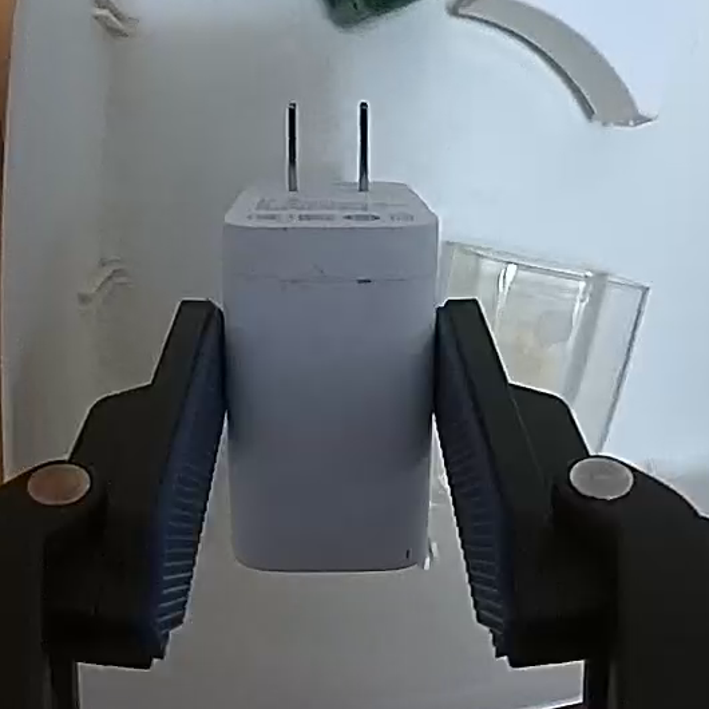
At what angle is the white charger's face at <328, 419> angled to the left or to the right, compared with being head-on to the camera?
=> left by 2°
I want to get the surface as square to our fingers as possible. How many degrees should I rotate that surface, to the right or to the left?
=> turn it right by 2°
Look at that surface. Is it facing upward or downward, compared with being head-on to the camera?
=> down
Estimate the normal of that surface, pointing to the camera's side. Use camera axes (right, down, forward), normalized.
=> (0.01, 0.34, -0.94)
